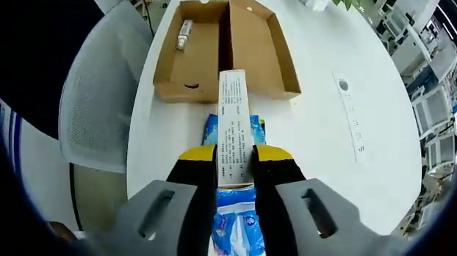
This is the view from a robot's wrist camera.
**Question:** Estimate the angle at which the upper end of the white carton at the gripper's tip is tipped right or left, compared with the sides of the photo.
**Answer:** Left by 1°.

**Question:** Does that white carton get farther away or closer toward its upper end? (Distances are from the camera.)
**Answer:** Farther away.

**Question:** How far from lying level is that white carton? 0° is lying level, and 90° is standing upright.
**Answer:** 12°.

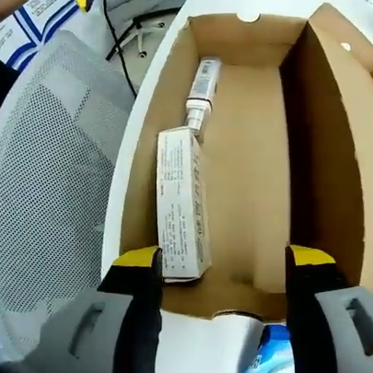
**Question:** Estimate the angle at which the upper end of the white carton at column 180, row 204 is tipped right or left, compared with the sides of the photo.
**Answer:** Left by 3°.

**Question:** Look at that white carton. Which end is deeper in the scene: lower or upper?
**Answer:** The upper end.

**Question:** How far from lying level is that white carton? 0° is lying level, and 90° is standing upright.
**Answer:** 2°.

